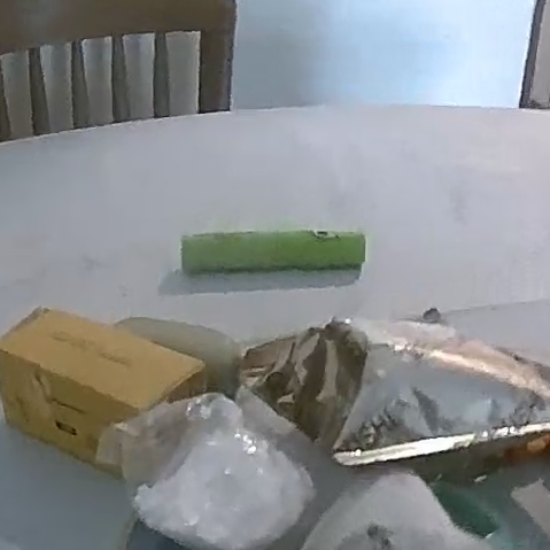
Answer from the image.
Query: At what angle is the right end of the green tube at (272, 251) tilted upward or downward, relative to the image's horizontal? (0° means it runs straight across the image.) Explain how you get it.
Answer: Ends: right (364, 251); left (180, 253)
Result: 0 degrees
